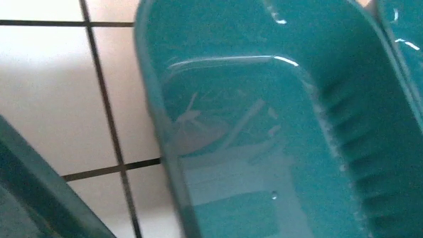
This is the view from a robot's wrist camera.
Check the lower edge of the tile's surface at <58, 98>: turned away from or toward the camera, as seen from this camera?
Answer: Toward
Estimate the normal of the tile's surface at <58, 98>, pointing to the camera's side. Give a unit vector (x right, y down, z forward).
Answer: [0.31, -0.41, -0.86]
